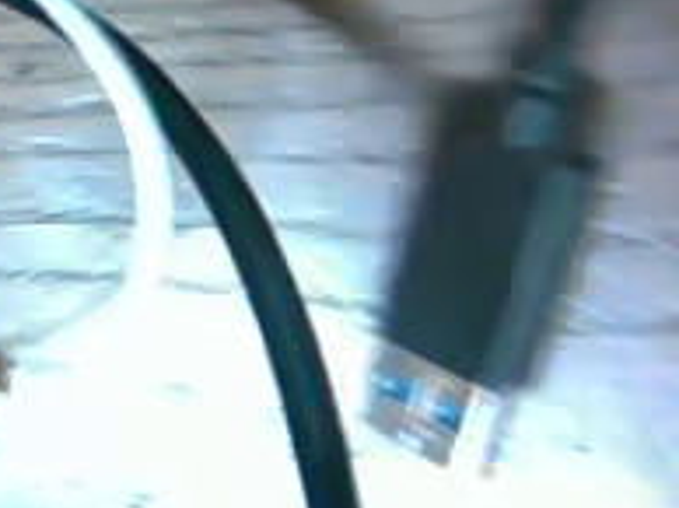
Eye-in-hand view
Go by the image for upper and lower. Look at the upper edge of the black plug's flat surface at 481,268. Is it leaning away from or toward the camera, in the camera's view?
toward

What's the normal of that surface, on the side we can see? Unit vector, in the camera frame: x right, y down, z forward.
(-0.08, 0.33, -0.94)

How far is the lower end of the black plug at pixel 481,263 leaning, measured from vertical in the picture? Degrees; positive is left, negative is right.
16

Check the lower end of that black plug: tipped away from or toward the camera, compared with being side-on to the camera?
away

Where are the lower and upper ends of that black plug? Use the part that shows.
424,457 and 539,65

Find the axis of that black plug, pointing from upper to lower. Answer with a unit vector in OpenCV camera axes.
(-0.22, 0.91, 0.34)

